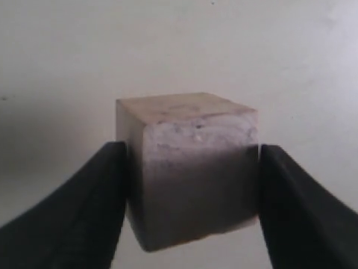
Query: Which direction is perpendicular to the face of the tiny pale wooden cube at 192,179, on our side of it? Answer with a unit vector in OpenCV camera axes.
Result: [0.31, 0.23, -0.92]
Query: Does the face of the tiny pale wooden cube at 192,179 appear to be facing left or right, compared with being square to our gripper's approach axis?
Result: Right.
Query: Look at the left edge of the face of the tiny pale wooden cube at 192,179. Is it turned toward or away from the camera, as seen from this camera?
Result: Toward.
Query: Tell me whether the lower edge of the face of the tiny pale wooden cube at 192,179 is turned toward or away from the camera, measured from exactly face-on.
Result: Away.
